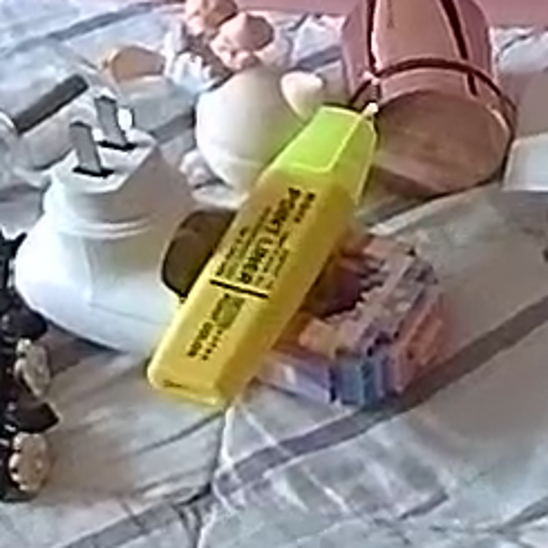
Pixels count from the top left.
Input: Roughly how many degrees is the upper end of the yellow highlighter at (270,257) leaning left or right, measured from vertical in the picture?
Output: right by 33 deg
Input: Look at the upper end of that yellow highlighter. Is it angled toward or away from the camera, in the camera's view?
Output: away from the camera
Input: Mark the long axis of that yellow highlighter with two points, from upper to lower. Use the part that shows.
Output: (360,112) and (177,399)
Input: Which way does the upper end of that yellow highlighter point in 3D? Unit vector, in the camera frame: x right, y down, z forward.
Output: [0.43, -0.72, 0.54]
